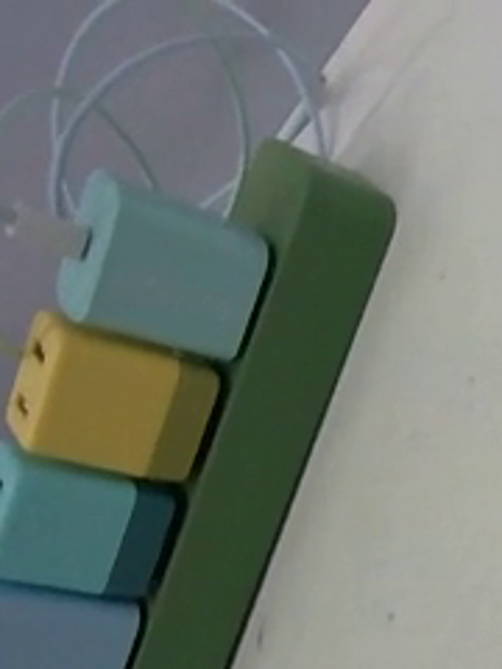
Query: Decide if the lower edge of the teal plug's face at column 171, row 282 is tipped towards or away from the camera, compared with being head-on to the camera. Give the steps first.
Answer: Normal (right, down, forward): [0.28, 0.32, -0.90]
Result: away
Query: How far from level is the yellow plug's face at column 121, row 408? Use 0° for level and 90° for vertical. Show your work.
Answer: Normal (right, down, forward): [0.26, 0.33, -0.91]
Up: [-0.90, -0.24, -0.37]
Result: 89°
